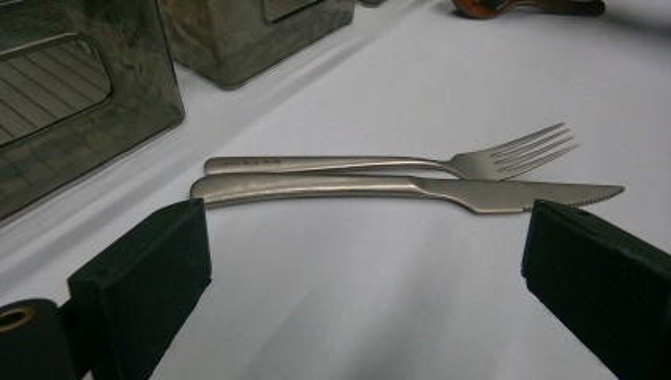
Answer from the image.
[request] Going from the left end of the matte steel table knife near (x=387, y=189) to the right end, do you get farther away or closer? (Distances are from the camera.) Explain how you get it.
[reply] Ends: right (x=622, y=196); left (x=190, y=183)
Axis, left to right (right, down, forward): x=1.00, y=0.03, z=0.09
Result: farther away
